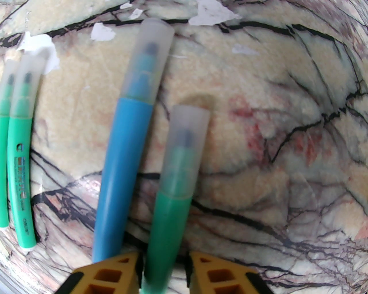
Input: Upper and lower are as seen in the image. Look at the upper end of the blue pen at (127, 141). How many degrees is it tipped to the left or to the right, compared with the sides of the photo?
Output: To the right by 13°.
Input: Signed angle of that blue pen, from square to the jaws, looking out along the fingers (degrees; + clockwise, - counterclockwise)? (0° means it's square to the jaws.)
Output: 15
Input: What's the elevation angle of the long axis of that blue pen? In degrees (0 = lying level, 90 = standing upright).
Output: 3°.
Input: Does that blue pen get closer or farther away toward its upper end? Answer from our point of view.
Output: Closer.
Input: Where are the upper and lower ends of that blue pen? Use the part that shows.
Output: (160, 20) and (106, 264)
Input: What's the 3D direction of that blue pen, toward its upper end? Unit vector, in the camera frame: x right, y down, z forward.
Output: [0.25, -0.97, -0.08]
